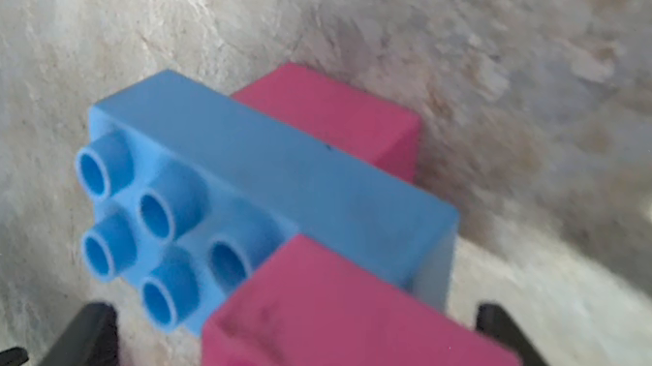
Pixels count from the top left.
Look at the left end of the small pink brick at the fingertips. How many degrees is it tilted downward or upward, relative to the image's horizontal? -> 24 deg upward
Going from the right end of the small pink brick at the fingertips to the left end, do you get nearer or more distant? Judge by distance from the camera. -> more distant
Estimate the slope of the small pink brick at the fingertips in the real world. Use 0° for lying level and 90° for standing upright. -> 4 deg
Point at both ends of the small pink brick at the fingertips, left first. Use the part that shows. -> (242, 72) and (423, 154)
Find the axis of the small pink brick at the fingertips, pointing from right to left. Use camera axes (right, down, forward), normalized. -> [-0.83, -0.38, 0.41]
